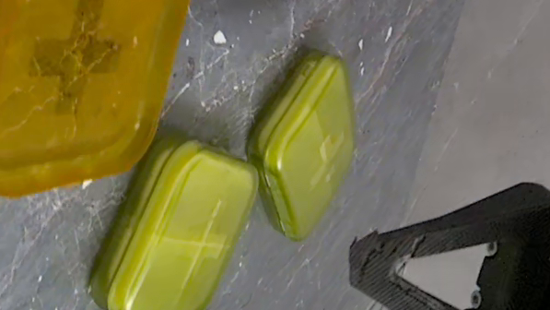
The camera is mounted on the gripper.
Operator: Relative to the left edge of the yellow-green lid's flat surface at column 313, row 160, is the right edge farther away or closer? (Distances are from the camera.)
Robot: farther away
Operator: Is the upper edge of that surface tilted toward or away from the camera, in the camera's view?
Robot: toward
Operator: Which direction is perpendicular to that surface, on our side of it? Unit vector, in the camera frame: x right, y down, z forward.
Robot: (0.80, 0.39, -0.46)
